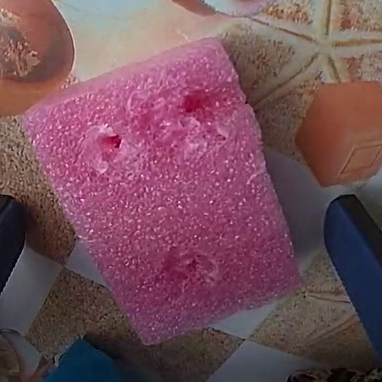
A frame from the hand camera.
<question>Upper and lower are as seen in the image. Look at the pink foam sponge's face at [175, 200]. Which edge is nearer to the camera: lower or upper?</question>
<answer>upper</answer>
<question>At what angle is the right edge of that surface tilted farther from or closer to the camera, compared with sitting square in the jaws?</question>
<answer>farther by 1°</answer>
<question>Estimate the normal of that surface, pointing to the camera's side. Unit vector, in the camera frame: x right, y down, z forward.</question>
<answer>(0.06, 0.39, -0.92)</answer>
